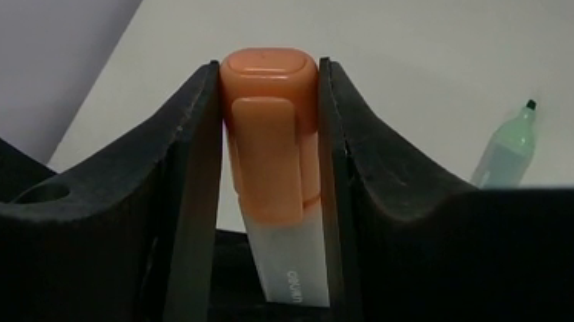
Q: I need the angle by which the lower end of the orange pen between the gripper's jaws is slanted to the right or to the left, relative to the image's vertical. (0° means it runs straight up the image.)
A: 7 deg right.
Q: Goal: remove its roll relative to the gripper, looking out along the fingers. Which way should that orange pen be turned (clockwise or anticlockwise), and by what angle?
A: Turn it 4 deg clockwise.
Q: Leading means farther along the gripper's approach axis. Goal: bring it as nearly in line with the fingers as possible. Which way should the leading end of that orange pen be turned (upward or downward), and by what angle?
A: Turn it 72 deg down.
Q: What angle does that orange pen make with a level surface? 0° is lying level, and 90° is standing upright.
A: 49 deg.
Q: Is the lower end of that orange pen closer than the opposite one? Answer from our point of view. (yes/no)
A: No.
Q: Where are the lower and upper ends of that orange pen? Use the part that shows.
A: <296, 310> and <262, 47>
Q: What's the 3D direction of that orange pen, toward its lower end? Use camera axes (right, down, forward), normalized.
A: (0.08, 0.68, 0.73)
